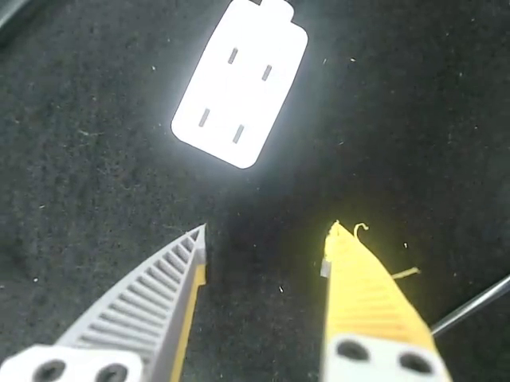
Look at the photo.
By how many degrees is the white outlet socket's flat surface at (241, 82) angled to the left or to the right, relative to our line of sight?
2° to the right
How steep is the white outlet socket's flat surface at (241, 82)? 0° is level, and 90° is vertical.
2°
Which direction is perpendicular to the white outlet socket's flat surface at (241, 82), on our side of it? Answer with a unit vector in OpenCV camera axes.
(0.07, 0.09, -0.99)
